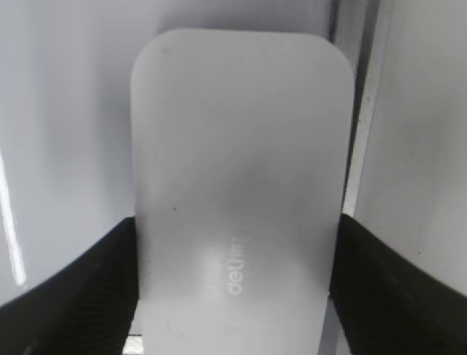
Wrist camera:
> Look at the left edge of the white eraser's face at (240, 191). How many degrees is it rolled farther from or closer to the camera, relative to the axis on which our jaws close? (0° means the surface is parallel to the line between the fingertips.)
1 degree closer
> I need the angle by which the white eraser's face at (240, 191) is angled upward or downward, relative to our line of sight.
17 degrees down
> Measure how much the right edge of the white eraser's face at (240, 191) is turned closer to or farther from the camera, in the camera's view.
3 degrees farther
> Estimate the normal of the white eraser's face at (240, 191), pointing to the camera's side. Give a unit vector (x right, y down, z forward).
[0.04, 0.25, -0.97]
